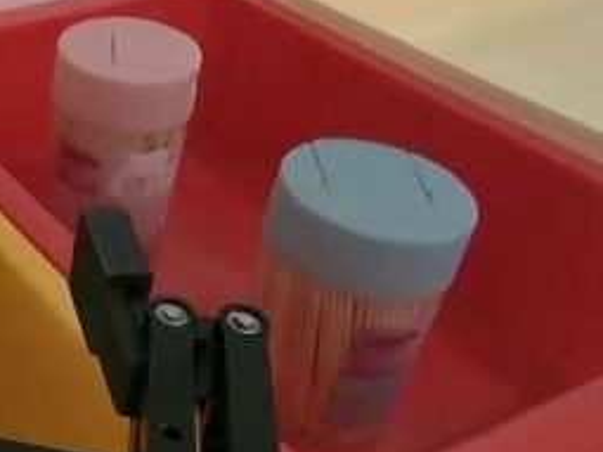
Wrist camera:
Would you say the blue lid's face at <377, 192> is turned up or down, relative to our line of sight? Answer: Up.
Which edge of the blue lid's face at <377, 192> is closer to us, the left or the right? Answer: The left edge.
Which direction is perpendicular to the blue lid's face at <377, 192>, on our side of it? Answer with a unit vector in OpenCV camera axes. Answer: (0.22, -0.76, -0.61)
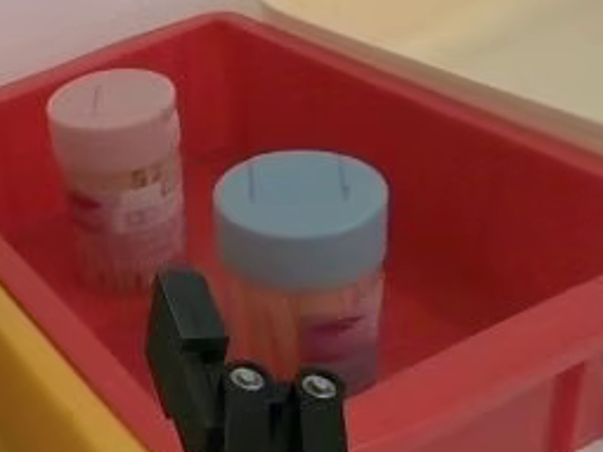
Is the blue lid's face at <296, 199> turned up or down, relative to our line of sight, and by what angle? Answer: 53 degrees up.
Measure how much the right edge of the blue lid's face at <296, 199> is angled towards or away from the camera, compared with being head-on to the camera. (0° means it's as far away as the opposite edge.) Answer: 6 degrees towards the camera.
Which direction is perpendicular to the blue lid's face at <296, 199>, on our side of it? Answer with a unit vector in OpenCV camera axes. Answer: (-0.06, -0.78, -0.62)
